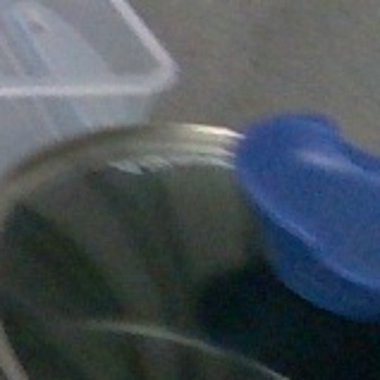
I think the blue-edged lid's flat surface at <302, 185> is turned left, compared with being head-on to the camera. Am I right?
No.
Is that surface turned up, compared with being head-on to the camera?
Yes.
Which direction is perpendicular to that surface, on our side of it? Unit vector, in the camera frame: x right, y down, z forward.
[0.40, -0.65, -0.65]
